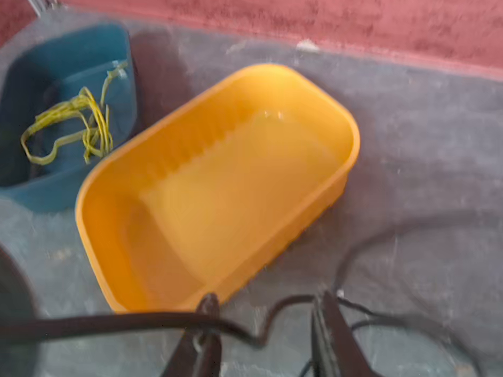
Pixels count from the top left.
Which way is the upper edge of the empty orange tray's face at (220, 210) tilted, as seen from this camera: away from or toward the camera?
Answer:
away from the camera
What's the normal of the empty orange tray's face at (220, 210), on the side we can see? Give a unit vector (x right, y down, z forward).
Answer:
[-0.17, -0.50, -0.85]
